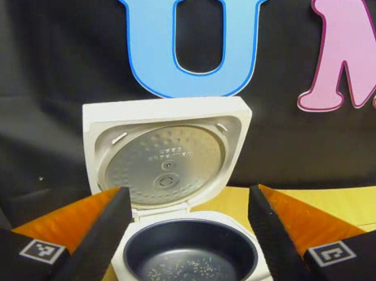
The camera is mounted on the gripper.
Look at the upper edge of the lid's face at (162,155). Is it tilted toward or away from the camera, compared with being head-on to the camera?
Toward the camera
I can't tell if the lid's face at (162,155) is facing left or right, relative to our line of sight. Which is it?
Right
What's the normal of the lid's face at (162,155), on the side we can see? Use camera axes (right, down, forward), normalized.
x=0.40, y=0.64, z=-0.66
